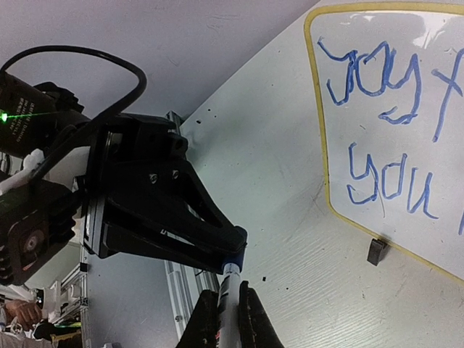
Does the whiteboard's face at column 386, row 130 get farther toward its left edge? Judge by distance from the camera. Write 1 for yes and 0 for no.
1
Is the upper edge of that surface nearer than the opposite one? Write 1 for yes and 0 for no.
1
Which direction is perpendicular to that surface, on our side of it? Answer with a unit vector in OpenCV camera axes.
[-0.76, 0.53, -0.37]
